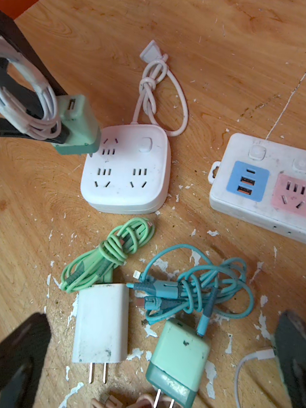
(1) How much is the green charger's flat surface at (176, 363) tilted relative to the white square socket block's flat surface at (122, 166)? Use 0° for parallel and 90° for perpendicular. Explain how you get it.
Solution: Normal (right, down, forward): [-0.27, -0.31, -0.91]
Other normal: [-0.23, -0.35, -0.91]
Result: 4 deg.
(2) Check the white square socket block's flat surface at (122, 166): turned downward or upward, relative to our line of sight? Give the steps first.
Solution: Normal (right, down, forward): [-0.23, -0.35, -0.91]
Result: Up.
